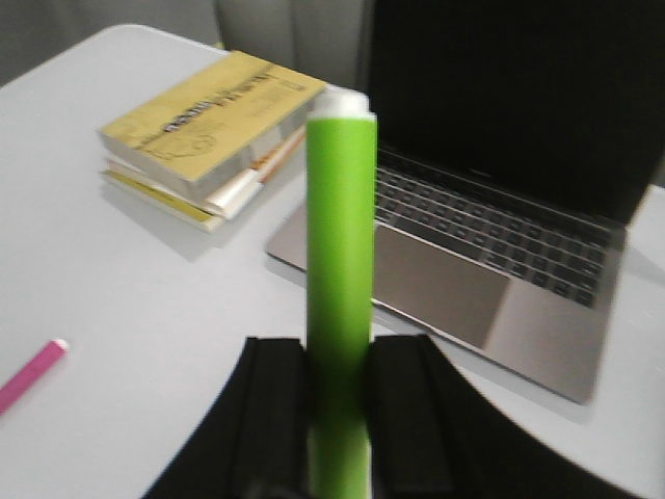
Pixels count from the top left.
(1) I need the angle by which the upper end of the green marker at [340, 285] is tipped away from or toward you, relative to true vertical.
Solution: Away by 37 degrees
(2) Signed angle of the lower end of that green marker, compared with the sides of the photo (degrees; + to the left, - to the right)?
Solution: 0
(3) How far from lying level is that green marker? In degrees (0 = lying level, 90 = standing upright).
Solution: 53 degrees
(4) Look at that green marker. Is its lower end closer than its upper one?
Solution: No
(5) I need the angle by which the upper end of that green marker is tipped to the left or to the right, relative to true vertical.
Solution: Right by 2 degrees
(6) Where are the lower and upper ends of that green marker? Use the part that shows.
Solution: [339, 498] and [341, 88]
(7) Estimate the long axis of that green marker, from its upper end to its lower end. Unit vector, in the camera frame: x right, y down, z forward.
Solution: (0.00, 0.97, 0.23)
